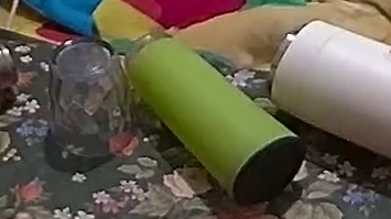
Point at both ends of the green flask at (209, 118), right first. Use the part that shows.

(285, 189) and (136, 44)

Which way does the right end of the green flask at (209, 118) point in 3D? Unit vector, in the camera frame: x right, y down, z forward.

(0.55, 0.58, -0.60)

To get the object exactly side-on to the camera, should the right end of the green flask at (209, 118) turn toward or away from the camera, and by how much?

Turn it 37 degrees away from the camera

